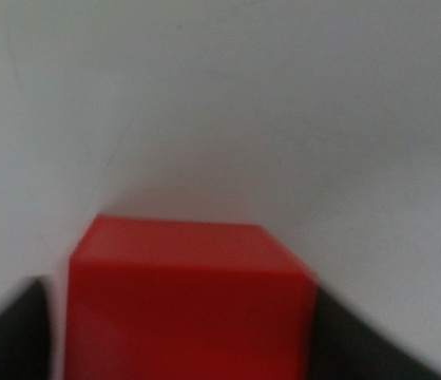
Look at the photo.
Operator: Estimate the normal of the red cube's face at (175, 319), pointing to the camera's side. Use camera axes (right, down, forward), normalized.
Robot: (0.19, 0.10, -0.98)
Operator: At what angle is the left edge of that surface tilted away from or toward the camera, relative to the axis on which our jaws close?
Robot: Toward by 2 degrees.
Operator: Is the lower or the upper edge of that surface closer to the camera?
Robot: Upper.
